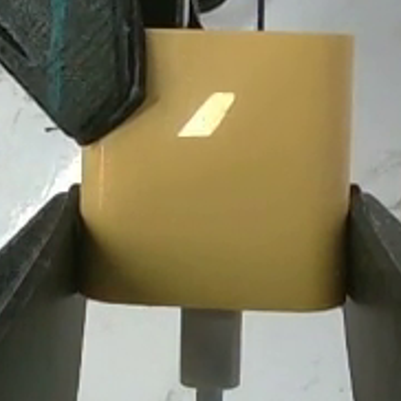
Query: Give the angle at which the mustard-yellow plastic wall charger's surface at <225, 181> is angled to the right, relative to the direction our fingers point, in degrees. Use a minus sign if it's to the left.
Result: -1
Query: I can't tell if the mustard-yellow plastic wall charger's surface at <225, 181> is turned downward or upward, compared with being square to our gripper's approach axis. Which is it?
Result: upward
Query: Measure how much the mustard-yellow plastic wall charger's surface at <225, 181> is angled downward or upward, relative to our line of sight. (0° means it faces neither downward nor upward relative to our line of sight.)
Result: downward by 11°
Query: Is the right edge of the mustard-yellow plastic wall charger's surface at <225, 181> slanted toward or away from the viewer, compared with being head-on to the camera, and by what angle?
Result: 0°
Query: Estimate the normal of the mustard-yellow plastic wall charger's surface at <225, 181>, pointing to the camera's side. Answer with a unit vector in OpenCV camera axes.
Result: [-0.03, 0.21, -0.98]
